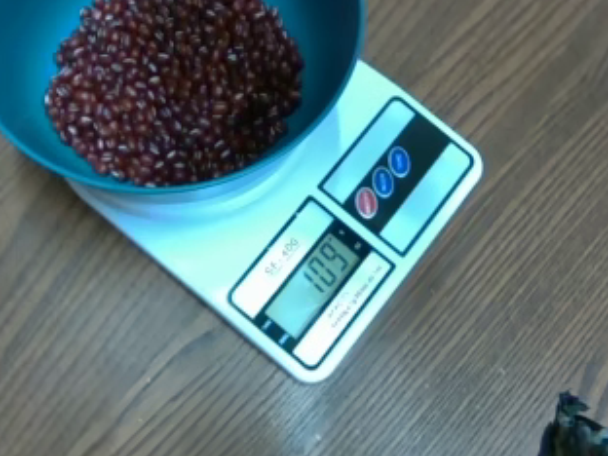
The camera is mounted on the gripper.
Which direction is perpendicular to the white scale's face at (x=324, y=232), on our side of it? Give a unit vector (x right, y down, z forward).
x=0.17, y=-0.20, z=-0.97

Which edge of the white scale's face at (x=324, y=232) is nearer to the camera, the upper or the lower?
lower

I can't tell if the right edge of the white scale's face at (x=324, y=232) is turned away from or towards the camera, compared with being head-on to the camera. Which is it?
away

